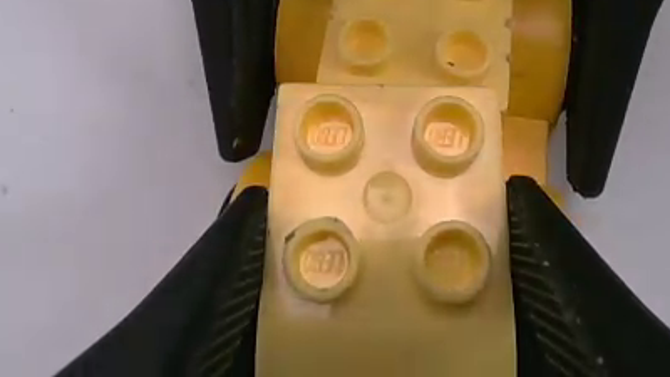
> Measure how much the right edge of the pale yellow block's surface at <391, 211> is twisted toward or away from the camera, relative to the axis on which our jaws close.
toward by 2°
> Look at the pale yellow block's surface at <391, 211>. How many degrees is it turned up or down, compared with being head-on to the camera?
up by 9°
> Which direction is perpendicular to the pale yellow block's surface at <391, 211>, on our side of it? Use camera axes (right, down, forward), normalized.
(-0.10, -0.18, -0.98)
